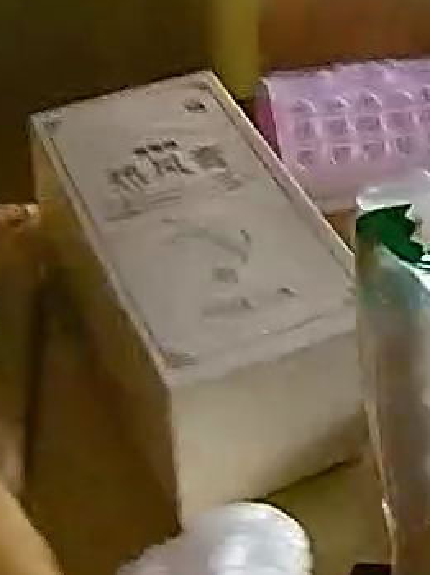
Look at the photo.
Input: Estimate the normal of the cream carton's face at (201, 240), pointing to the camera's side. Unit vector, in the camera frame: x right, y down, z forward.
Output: x=0.00, y=-0.70, z=-0.71
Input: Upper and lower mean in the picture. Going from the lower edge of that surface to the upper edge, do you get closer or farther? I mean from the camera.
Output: farther
